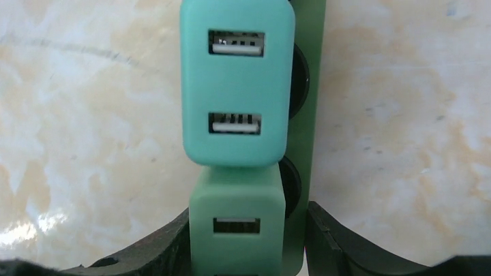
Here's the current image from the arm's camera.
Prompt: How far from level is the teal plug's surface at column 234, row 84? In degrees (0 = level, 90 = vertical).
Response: 3°

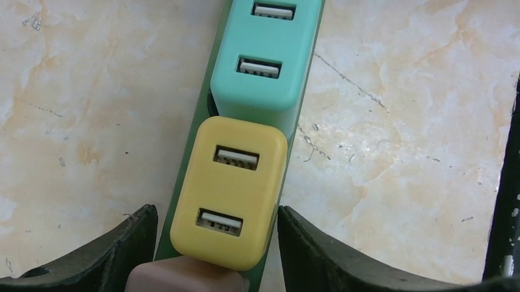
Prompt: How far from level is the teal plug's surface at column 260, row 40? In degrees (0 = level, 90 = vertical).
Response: 3°

